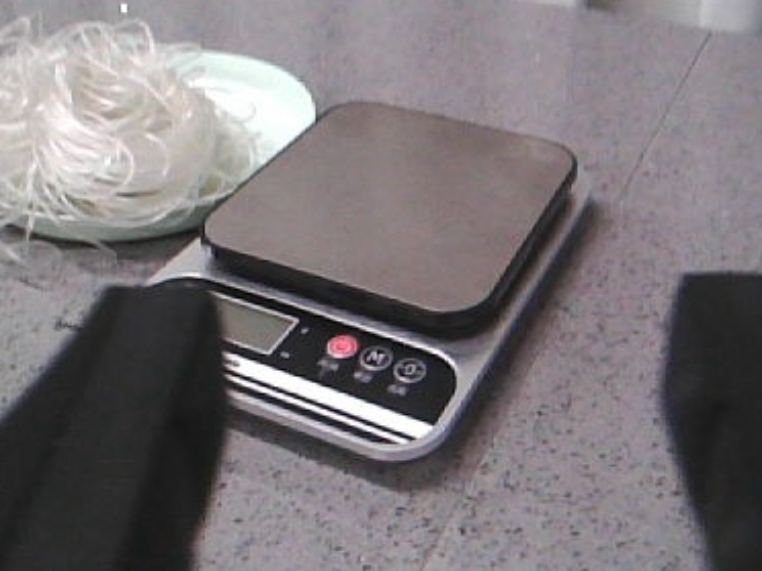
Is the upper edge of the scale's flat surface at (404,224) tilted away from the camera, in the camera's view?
yes
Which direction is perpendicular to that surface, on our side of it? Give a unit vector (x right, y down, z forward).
x=-0.04, y=-0.78, z=-0.63
